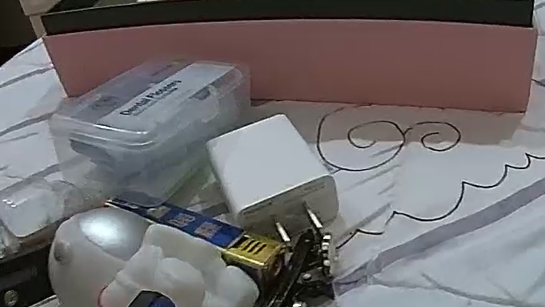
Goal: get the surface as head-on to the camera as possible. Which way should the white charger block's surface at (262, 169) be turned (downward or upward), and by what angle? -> Turn it down by 50°.
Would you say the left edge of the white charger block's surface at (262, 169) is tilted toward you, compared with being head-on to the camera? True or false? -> False.
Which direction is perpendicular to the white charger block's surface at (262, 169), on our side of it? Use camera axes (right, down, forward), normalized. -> [-0.14, -0.78, -0.61]
